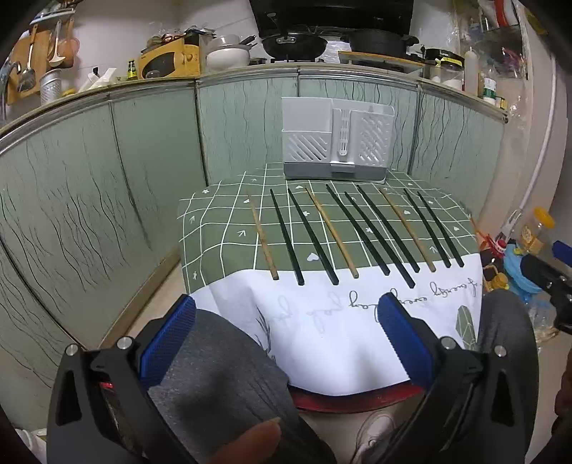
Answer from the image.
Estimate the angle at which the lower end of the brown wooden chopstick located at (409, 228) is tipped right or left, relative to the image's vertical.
right by 34 degrees
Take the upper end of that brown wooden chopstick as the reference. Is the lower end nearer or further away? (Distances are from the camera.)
nearer
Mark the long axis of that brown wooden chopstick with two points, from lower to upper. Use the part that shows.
(435, 271) and (379, 187)
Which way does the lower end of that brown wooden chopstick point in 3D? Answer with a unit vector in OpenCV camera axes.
(0.03, 0.63, -0.78)
